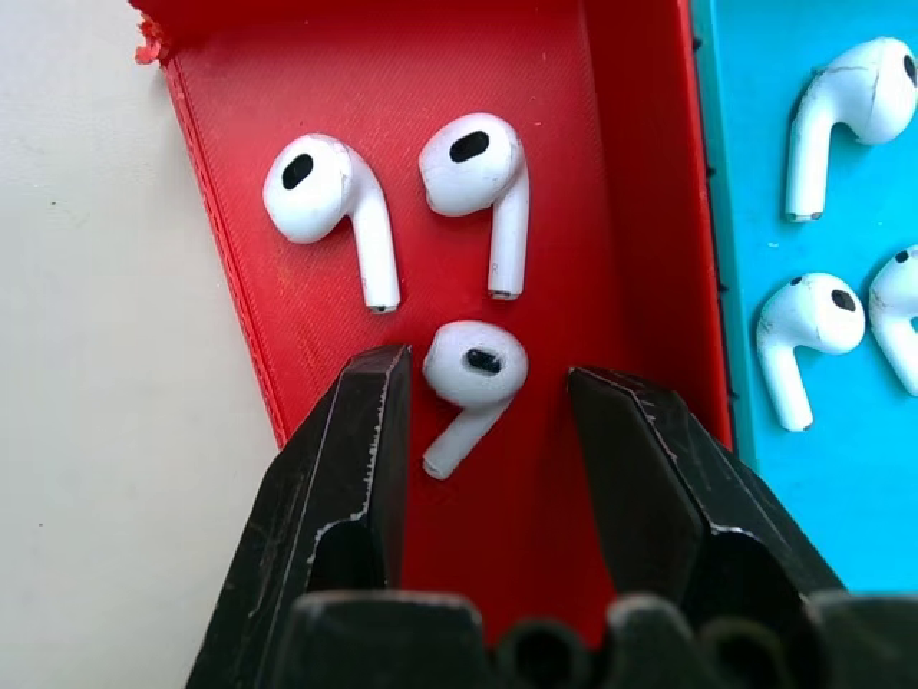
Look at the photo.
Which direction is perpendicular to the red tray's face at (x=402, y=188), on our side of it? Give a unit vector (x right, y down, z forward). [0.10, 0.17, -0.98]
